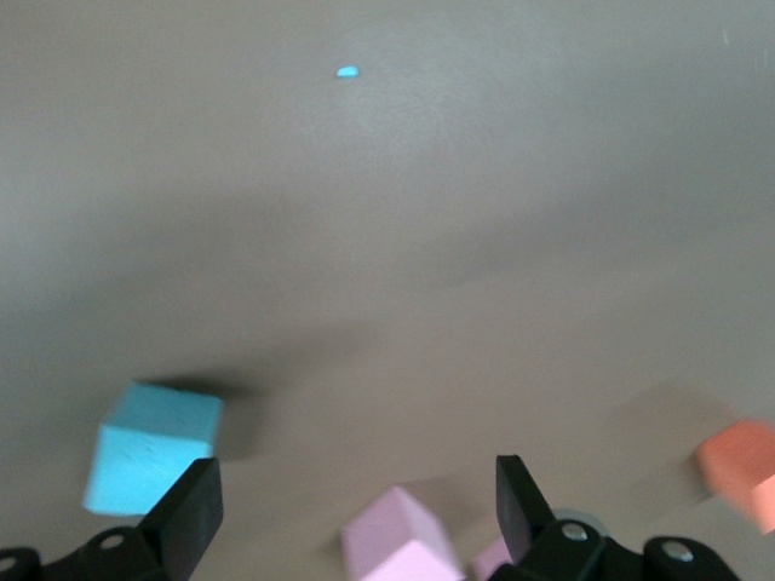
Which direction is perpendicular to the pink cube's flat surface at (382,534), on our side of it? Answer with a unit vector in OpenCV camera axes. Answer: x=-0.64, y=-0.70, z=-0.31
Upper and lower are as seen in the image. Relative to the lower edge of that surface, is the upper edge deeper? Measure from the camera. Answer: yes
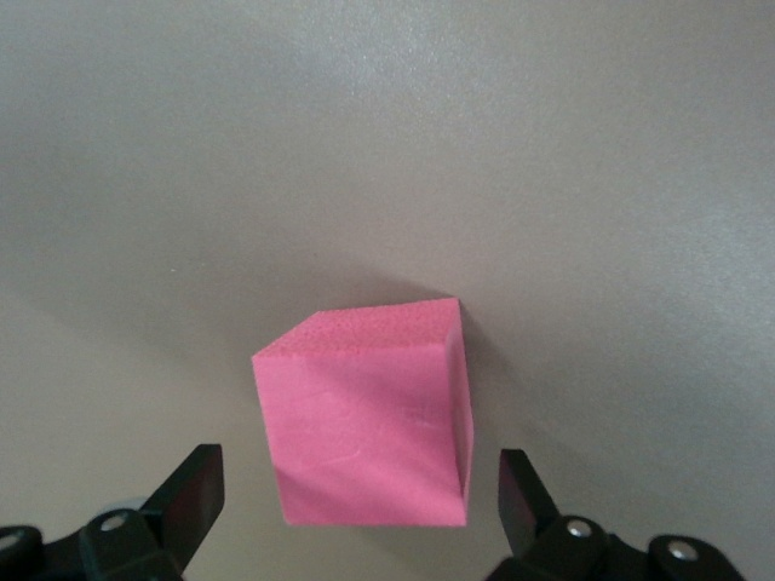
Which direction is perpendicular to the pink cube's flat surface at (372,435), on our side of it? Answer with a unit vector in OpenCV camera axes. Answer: x=-0.21, y=0.20, z=-0.96
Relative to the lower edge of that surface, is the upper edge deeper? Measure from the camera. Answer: no
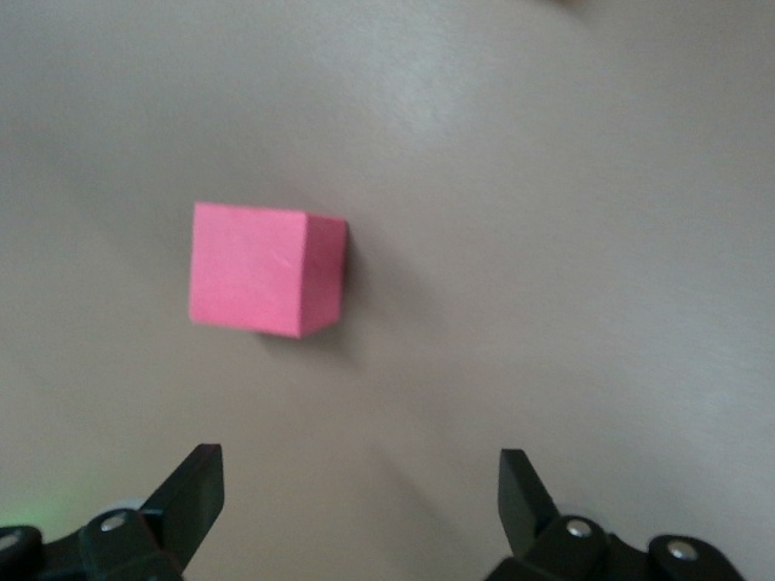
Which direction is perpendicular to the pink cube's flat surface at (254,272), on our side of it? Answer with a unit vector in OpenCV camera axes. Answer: x=-0.23, y=0.10, z=-0.97
